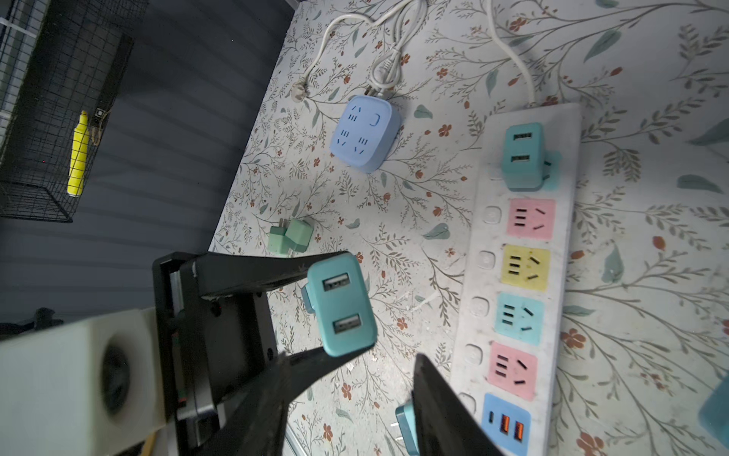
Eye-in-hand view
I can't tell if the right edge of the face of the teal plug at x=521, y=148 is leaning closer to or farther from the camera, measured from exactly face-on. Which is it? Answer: Closer.
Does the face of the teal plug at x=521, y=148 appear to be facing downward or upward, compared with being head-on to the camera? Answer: Up.
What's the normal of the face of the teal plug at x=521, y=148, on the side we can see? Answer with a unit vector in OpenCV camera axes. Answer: [-0.59, -0.23, -0.77]
